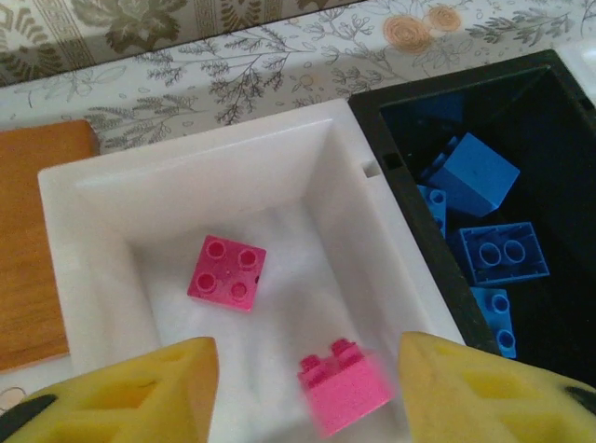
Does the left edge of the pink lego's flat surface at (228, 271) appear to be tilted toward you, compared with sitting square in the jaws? Yes
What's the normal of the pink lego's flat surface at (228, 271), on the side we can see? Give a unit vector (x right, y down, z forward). x=0.17, y=-0.27, z=-0.95
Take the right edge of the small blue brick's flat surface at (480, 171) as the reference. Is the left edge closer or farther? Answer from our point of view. Closer
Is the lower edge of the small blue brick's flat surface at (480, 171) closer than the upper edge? Yes
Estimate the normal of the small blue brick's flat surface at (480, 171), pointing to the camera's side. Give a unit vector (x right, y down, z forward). x=0.13, y=-0.30, z=-0.94
